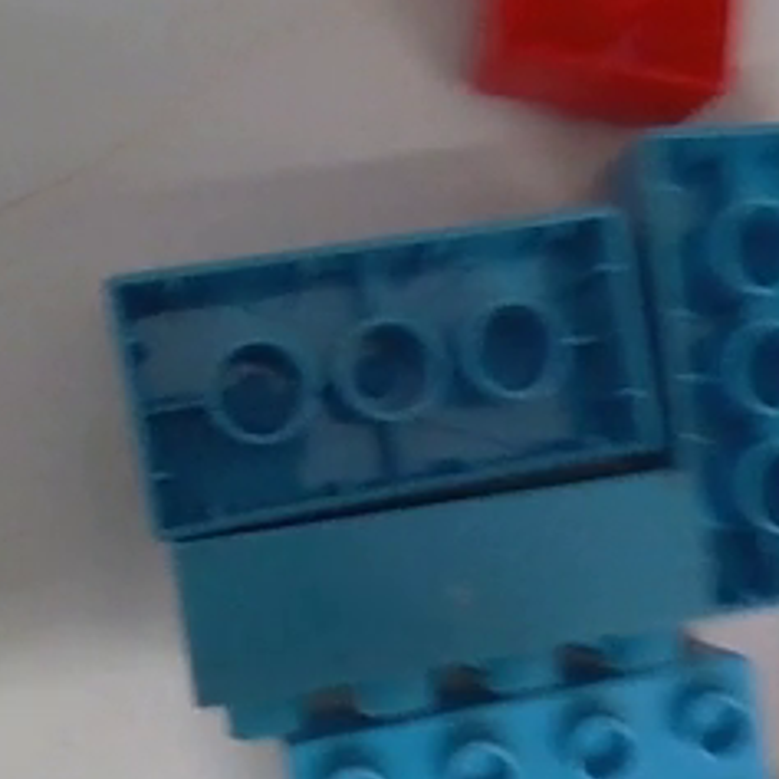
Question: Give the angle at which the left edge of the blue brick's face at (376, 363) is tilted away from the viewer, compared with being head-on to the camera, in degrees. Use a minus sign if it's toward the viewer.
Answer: -9

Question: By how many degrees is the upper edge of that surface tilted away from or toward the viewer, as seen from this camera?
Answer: away by 3 degrees

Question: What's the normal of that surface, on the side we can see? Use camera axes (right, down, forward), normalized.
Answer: (0.16, -0.03, -0.99)

